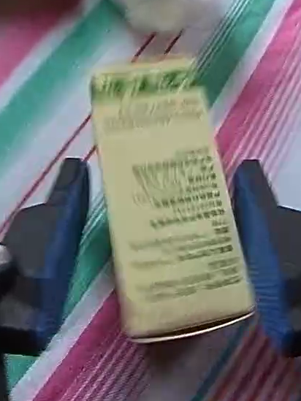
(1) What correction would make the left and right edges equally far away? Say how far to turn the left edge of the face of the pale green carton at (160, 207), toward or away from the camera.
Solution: turn it away from the camera by 6°
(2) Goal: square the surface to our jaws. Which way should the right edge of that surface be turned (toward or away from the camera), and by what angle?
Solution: turn it toward the camera by 5°
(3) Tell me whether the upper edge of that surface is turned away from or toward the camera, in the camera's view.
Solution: away from the camera
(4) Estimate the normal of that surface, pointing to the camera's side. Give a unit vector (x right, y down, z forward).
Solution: [0.08, -0.21, -0.97]
